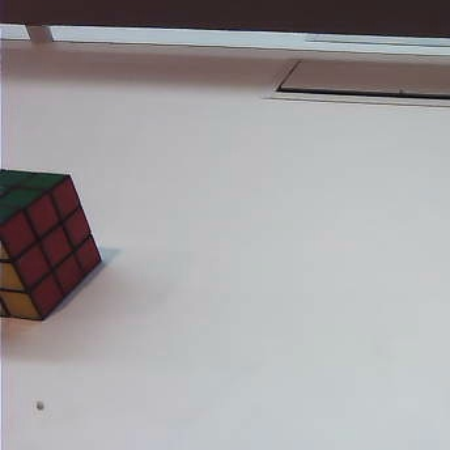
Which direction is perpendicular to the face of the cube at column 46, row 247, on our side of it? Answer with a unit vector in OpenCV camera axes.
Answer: x=0.89, y=0.09, z=-0.44
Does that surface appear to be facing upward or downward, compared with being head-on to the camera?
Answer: downward
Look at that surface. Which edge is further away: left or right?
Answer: the right edge
